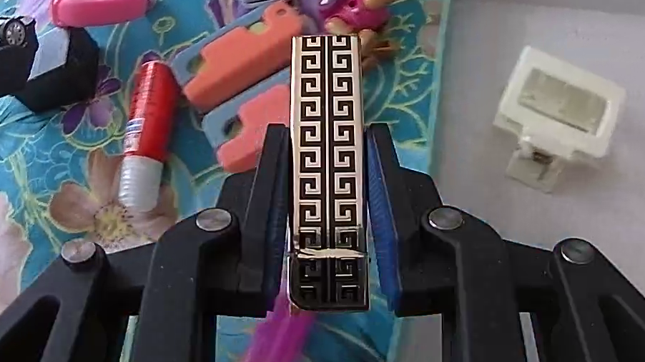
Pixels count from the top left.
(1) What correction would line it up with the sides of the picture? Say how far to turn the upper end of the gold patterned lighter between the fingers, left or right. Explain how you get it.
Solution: Ends: upper column 324, row 34; lower column 328, row 310
Result: Turn it 1 deg right
